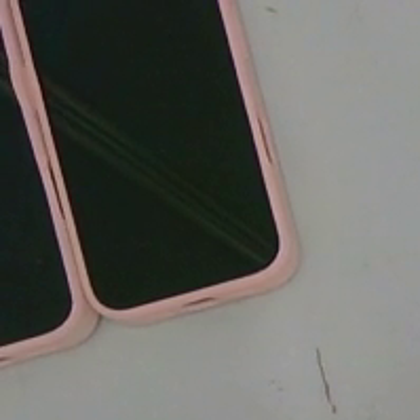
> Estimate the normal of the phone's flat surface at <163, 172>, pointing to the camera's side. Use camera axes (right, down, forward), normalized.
[-0.43, -0.37, -0.82]
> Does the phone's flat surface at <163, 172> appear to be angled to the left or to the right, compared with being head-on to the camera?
left
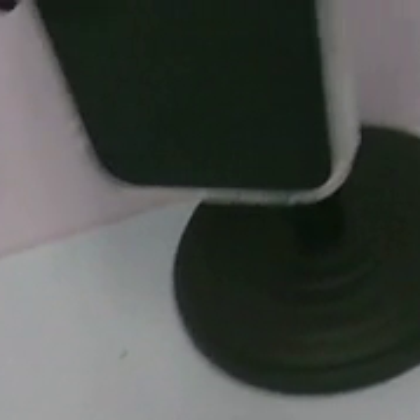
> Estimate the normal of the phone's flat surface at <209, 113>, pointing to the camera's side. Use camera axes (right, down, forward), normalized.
[-0.25, 0.77, -0.58]
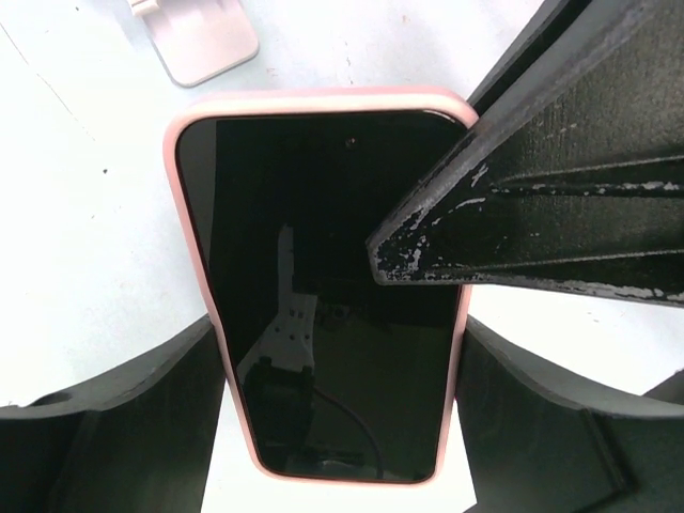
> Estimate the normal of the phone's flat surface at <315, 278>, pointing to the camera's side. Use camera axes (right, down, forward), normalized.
[-0.07, 0.46, -0.89]
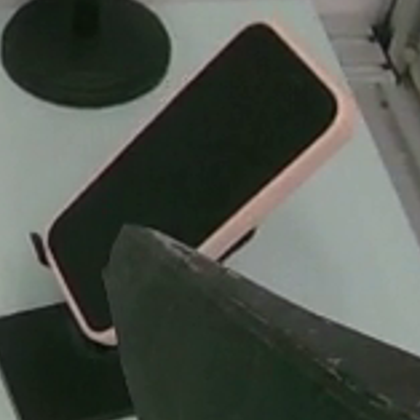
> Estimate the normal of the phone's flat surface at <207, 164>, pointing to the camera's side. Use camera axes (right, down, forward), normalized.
[-0.58, -0.28, -0.76]
